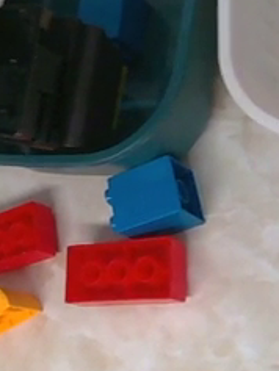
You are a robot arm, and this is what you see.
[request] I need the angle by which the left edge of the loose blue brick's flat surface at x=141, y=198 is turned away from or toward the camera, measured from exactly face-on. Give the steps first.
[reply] Normal (right, down, forward): (-0.48, -0.25, -0.84)
Result: 29° away from the camera.
